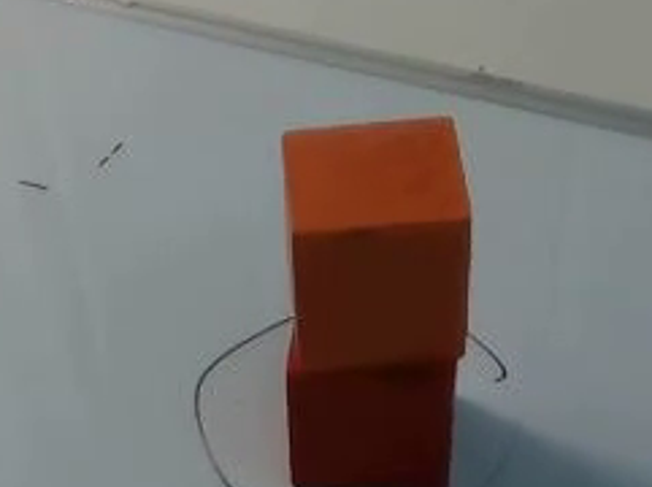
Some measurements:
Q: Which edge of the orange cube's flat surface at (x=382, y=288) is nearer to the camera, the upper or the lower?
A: The upper edge
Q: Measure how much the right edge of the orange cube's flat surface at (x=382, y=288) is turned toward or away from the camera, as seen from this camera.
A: 1 deg away from the camera
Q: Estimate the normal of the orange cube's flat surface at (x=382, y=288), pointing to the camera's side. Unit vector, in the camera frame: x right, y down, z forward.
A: x=-0.01, y=0.57, z=-0.82
